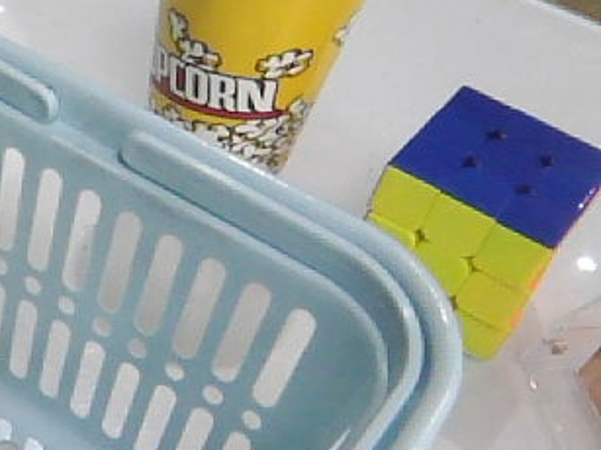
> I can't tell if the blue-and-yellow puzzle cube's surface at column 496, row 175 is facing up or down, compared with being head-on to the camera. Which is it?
Up.
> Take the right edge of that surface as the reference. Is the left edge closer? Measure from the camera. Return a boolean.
True
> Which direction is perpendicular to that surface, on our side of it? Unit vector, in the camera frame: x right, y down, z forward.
x=0.28, y=-0.70, z=-0.65
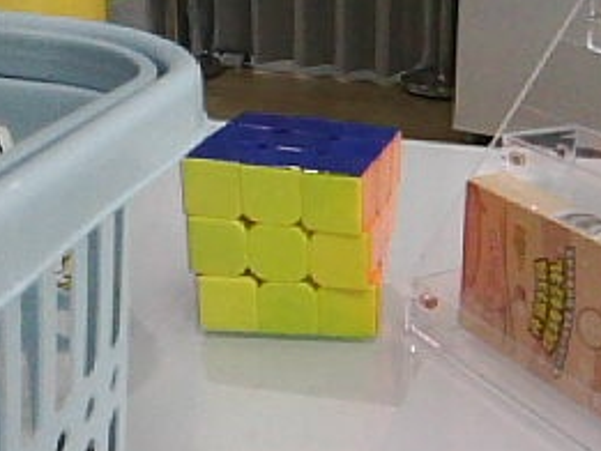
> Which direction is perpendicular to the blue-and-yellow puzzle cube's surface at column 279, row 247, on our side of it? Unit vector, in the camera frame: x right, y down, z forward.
x=-0.23, y=0.36, z=-0.91
